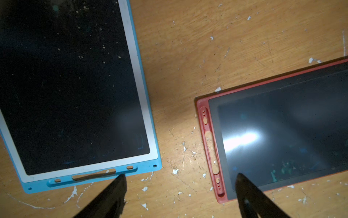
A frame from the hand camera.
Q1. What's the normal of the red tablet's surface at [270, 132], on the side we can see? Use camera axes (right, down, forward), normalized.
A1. [0.00, 0.17, -0.99]

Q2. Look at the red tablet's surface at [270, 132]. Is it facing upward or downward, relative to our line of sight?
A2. down

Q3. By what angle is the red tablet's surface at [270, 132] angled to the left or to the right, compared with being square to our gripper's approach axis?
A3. 1° right

